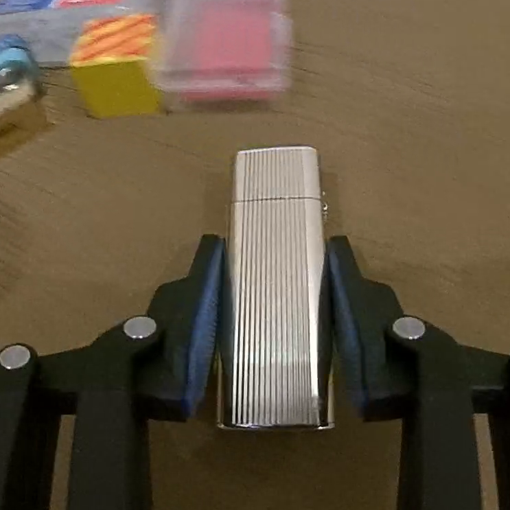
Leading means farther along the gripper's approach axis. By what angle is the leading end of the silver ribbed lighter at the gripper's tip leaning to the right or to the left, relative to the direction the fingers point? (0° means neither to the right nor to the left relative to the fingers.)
Right by 3 deg.
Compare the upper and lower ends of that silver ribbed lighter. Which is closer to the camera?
Lower.
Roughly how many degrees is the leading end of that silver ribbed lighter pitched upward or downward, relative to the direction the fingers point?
Up by 35 deg.
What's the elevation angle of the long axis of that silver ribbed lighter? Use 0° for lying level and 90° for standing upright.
0 deg.
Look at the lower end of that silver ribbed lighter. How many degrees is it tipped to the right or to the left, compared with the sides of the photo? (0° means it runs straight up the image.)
Left by 3 deg.
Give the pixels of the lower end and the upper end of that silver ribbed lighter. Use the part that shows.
x=267, y=430 and x=280, y=145
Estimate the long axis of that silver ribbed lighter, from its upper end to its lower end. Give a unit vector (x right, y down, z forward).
(-0.07, 0.91, -0.40)
